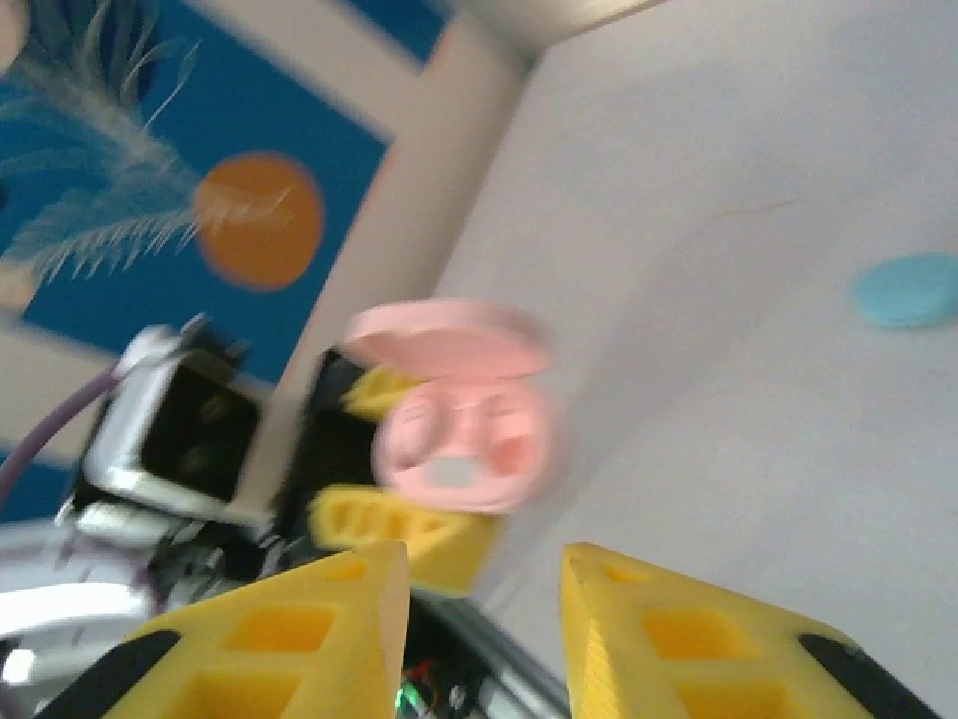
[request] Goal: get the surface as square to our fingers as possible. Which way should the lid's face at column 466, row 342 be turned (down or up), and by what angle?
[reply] Turn it 38° up
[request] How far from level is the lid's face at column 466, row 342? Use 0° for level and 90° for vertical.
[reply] 85°
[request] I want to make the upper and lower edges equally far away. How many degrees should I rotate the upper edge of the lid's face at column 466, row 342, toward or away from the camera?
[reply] Turn it 64° away from the camera
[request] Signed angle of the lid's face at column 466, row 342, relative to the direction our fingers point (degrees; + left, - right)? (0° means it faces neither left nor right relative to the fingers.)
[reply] 17
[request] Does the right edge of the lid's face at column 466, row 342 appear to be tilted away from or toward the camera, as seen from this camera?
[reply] Toward the camera
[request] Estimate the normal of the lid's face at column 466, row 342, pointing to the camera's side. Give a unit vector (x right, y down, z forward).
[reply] (-0.24, 0.88, -0.41)
